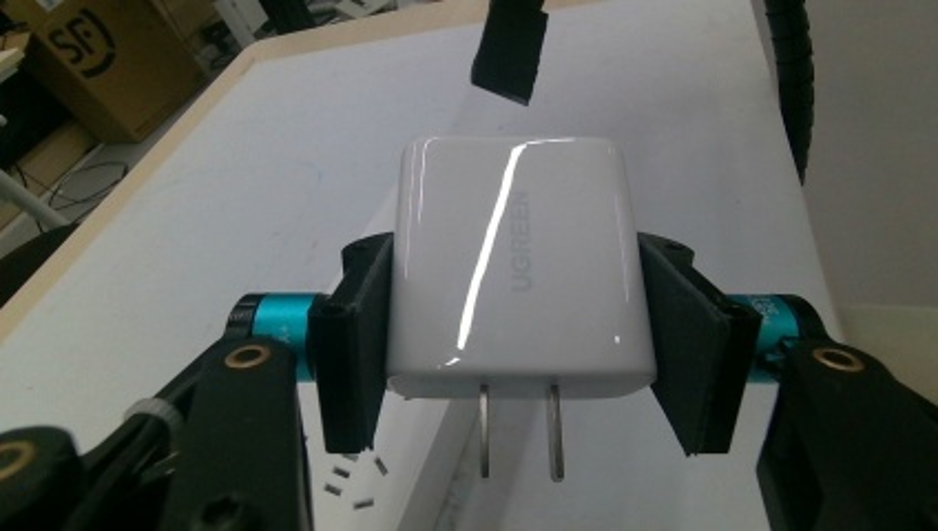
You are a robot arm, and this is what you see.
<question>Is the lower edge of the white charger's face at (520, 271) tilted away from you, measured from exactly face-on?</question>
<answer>nope</answer>
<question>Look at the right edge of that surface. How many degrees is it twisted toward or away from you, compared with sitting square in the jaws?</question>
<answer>0 degrees</answer>
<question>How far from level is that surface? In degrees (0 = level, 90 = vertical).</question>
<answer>22 degrees</answer>
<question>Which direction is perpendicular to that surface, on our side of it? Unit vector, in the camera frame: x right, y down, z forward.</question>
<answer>(0.00, -0.45, -0.89)</answer>
